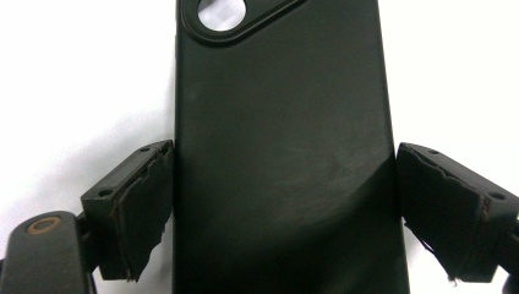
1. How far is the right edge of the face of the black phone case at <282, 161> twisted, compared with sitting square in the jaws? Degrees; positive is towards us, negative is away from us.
4
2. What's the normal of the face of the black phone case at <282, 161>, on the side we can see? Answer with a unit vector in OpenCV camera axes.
(-0.07, -0.08, -0.99)
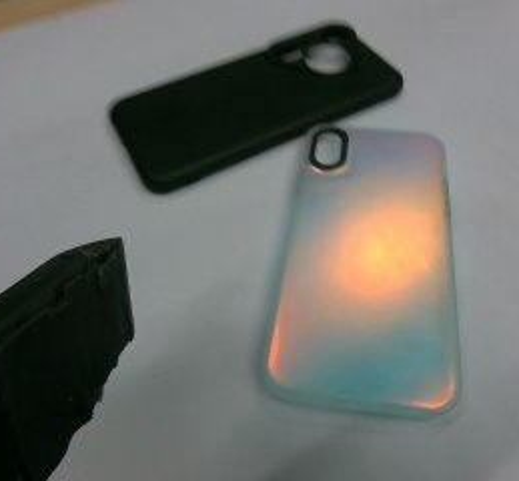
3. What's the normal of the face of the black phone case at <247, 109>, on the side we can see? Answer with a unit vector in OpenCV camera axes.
(-0.08, -0.54, -0.84)
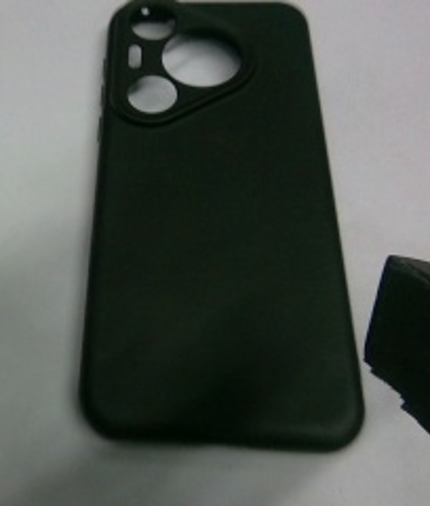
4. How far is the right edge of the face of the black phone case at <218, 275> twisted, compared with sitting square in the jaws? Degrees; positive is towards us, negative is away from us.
4
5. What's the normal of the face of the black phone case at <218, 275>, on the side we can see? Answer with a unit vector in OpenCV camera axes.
(0.17, -0.37, -0.91)
